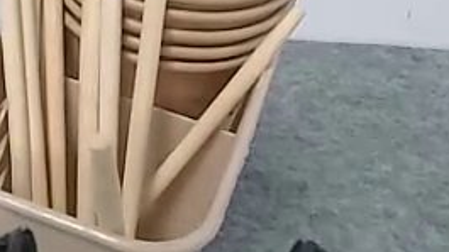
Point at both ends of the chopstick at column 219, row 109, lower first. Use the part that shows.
column 141, row 204 and column 300, row 10
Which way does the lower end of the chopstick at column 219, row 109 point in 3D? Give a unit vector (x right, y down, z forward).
[-0.61, 0.74, 0.28]
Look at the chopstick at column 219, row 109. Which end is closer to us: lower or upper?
Upper.
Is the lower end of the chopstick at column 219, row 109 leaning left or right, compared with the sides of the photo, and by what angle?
Left by 39 degrees.
